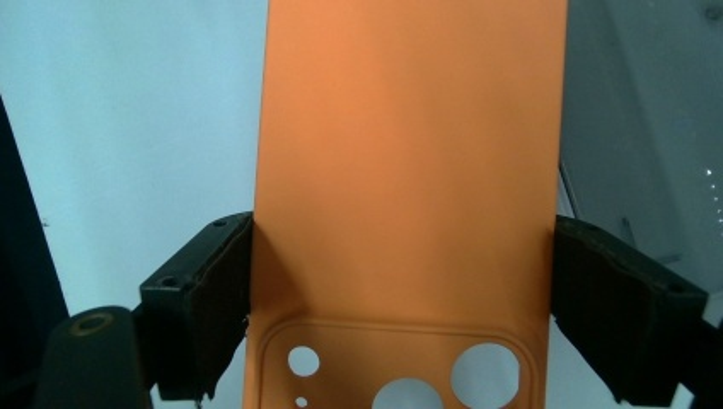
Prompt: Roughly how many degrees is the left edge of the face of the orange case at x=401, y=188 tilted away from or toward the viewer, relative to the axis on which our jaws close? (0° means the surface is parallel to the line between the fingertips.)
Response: away from the viewer by 1°

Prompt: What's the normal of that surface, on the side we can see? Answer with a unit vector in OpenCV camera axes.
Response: x=-0.02, y=0.01, z=-1.00

